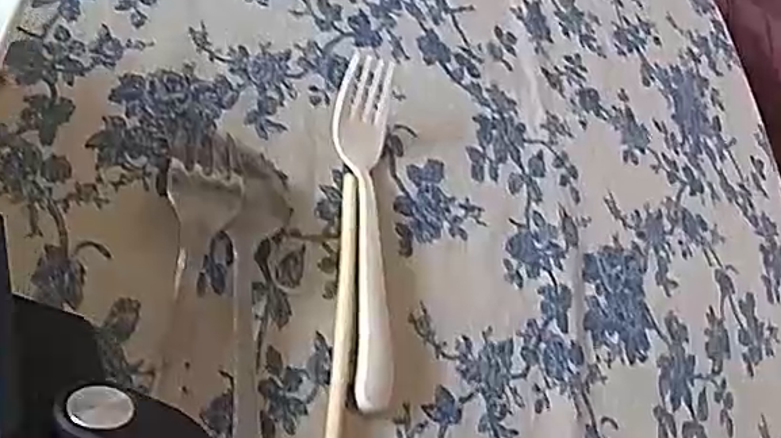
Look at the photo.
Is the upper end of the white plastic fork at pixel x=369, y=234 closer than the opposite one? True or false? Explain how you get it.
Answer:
Ends: upper x=352, y=52; lower x=373, y=415
Axis, lower to upper (right, down, forward): (-0.09, -0.79, 0.60)
Result: False.
